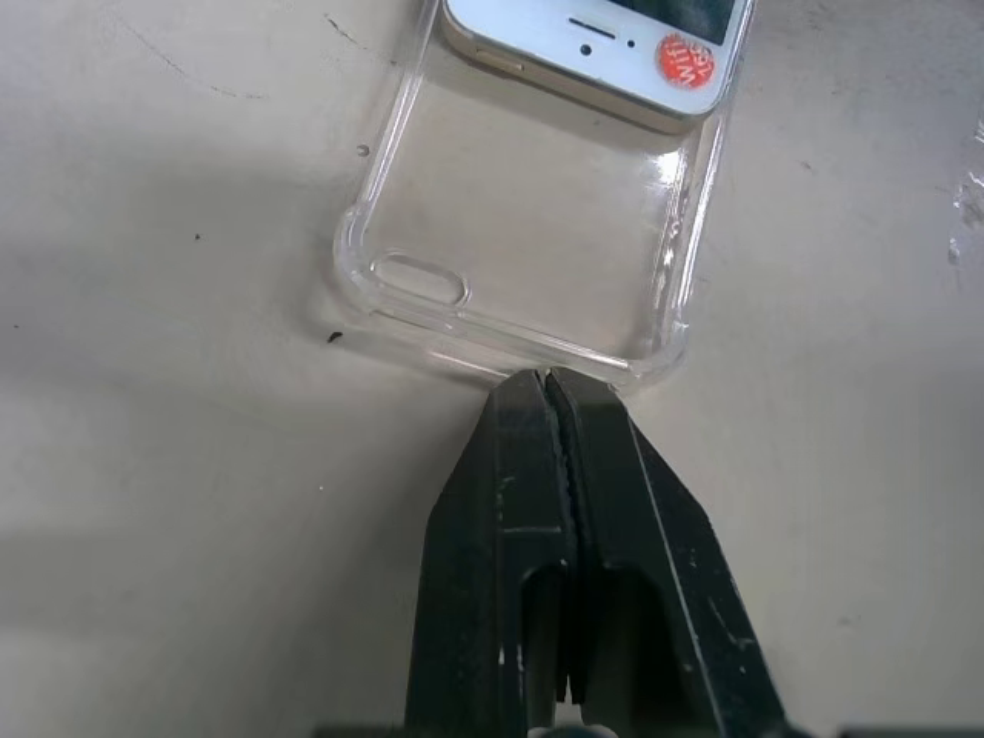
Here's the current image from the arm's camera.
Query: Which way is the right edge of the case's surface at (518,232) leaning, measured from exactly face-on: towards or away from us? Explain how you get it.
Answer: Normal (right, down, forward): (0.17, -0.17, -0.97)
Result: Away from us
